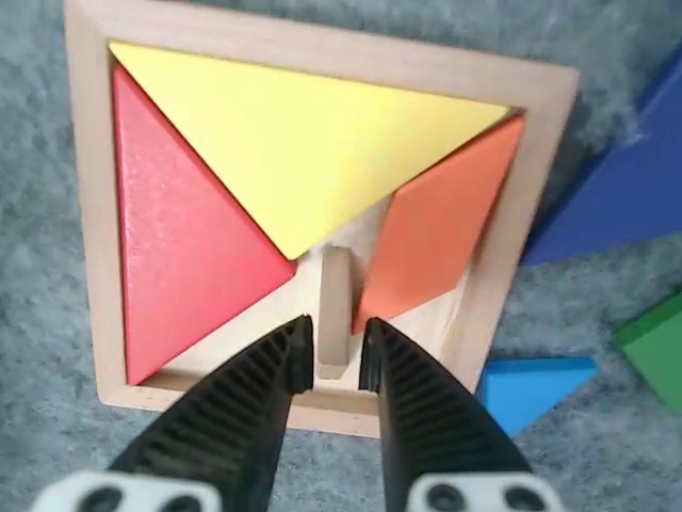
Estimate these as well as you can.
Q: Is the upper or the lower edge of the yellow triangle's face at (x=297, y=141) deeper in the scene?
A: Lower.
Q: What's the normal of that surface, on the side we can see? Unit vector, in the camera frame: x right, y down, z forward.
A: (-0.05, 0.42, -0.90)
